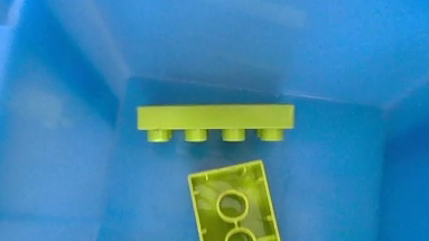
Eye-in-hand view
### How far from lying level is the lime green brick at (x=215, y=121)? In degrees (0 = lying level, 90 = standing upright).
2°

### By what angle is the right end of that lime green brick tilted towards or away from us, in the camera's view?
2° towards us

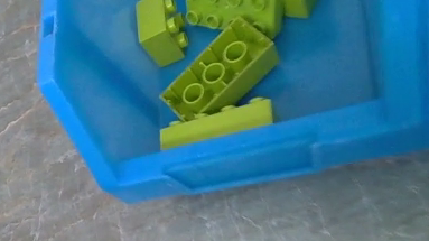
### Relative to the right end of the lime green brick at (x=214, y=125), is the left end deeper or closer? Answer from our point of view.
Deeper

